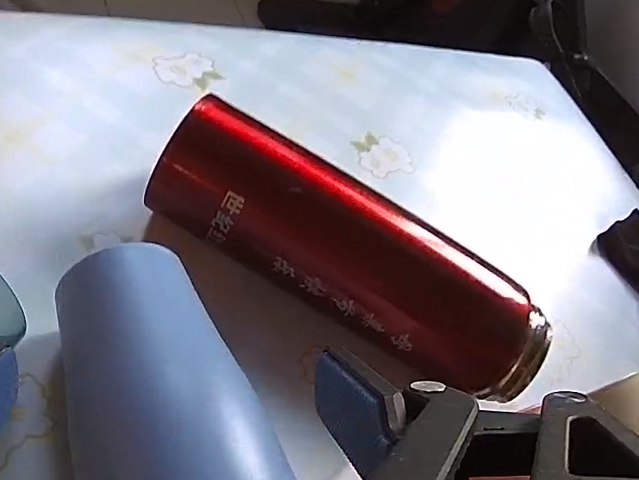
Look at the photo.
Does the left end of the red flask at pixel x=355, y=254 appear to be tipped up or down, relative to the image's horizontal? up
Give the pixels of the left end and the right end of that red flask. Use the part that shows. x=169, y=141 and x=538, y=369
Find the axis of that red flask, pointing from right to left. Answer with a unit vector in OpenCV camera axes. (-0.85, -0.52, -0.07)
